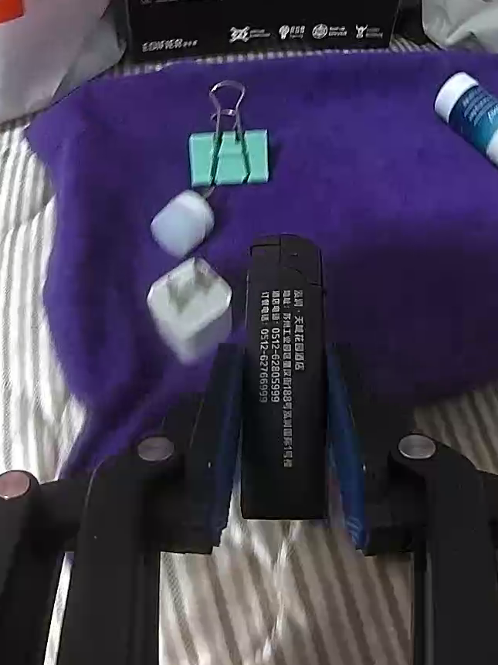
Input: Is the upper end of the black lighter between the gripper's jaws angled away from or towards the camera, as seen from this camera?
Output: Away.
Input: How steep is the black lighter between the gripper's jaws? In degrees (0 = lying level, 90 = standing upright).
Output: 7 degrees.
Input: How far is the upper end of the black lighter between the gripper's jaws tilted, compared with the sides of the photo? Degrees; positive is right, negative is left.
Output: -1
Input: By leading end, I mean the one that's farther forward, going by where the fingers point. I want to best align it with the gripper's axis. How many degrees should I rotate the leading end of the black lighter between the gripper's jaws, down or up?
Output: Turn it down by 45 degrees.
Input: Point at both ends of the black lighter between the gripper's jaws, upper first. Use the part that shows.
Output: <282, 235> and <286, 520>
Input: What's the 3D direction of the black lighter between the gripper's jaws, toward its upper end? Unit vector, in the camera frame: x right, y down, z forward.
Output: x=0.02, y=-0.95, z=0.31
